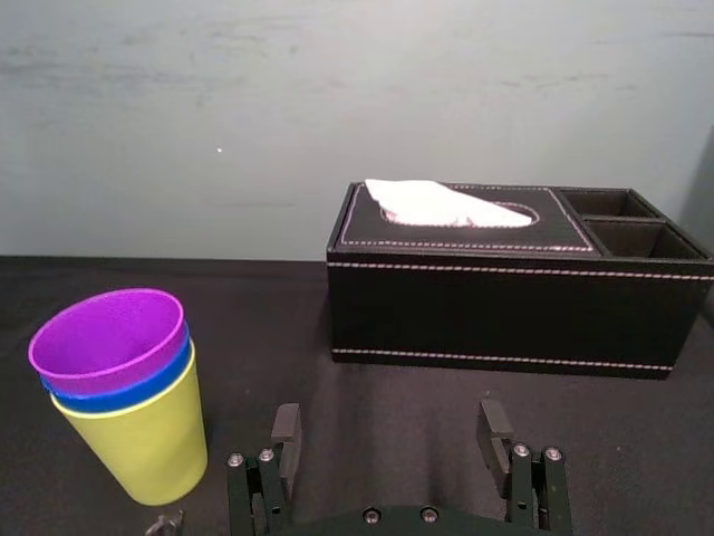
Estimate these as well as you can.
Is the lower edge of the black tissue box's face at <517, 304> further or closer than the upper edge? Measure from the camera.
further
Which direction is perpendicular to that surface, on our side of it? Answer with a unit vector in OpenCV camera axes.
x=-0.11, y=0.53, z=-0.84
